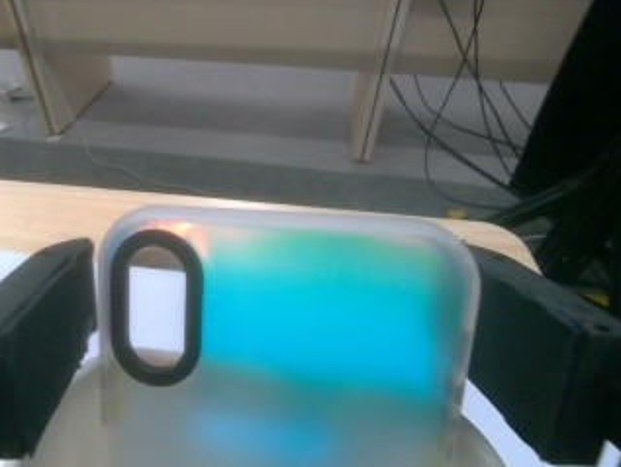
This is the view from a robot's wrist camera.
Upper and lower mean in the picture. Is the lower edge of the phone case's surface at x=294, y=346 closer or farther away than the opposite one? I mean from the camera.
Farther away
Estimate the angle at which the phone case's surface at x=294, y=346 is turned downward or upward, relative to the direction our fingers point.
Up by 6°
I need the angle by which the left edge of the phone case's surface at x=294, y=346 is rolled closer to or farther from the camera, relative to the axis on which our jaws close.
Farther by 5°
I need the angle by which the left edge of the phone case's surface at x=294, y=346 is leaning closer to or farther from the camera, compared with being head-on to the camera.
Closer by 4°
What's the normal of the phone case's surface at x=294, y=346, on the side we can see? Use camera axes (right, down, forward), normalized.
x=0.10, y=0.20, z=-0.97
